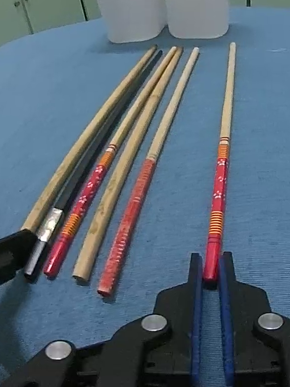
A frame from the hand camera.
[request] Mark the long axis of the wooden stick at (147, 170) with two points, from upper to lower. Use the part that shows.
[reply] (198, 48) and (103, 295)
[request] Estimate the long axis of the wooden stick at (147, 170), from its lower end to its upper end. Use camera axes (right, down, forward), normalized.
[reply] [0.27, -0.75, 0.61]
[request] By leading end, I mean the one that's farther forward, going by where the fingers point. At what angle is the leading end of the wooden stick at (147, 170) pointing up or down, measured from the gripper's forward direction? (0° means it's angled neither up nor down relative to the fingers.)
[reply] 32° up
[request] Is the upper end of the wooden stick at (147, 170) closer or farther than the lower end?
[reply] Farther
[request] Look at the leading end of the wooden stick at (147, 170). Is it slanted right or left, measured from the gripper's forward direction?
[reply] Right
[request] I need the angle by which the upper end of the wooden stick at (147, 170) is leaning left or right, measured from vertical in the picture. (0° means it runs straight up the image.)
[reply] 21° right
